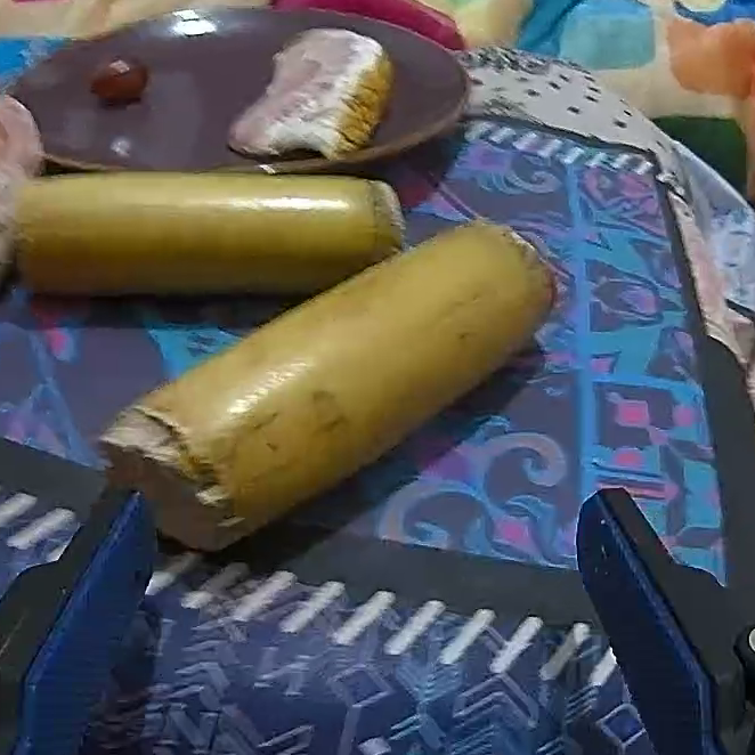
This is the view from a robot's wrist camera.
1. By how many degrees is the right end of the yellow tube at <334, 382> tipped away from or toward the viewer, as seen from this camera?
away by 30 degrees
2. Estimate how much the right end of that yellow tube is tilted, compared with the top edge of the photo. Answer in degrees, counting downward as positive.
-33
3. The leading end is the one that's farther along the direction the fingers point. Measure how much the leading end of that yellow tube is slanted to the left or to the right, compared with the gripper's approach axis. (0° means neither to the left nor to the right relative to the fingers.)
right by 51 degrees
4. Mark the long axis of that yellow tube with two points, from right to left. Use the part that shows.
<535, 251> and <132, 511>
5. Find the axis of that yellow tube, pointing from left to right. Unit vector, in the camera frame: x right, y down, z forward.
[0.72, -0.49, 0.49]
